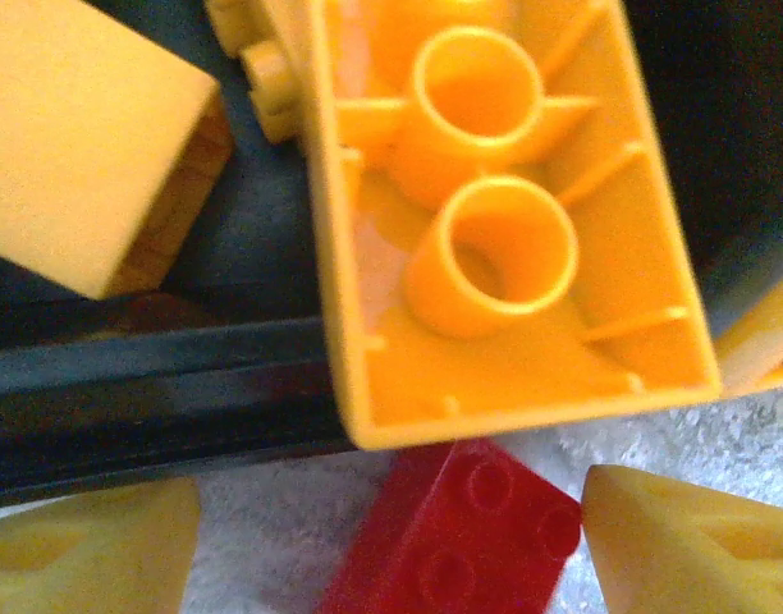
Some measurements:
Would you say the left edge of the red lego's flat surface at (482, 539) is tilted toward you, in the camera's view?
Yes
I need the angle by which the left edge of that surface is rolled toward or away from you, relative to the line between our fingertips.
14 deg toward me
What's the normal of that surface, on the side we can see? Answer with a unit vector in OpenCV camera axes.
x=0.25, y=-0.08, z=-0.96
